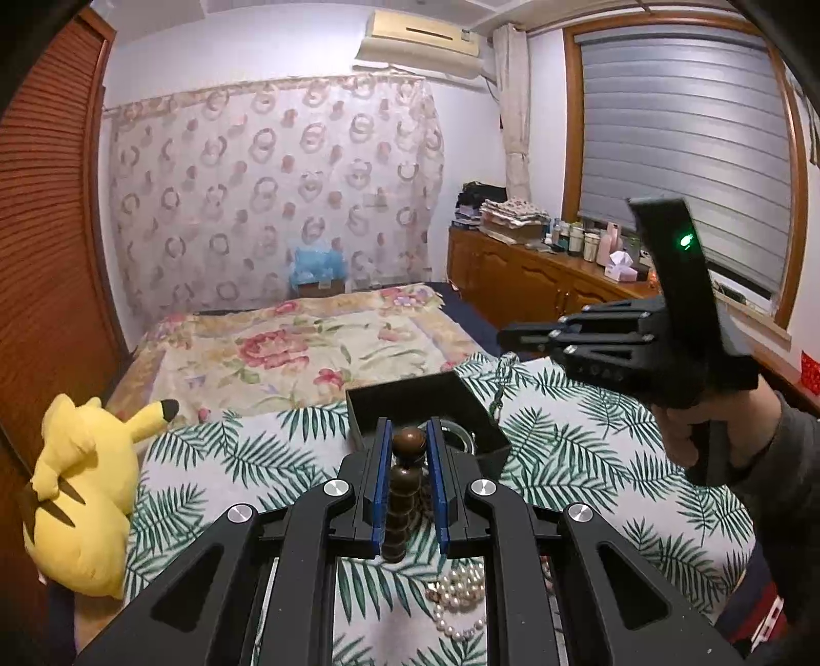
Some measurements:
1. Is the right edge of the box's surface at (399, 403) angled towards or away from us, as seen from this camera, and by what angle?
Away by 20°
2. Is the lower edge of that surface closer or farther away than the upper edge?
Farther away
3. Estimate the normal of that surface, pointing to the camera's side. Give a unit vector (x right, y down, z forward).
[0.34, 0.26, -0.90]
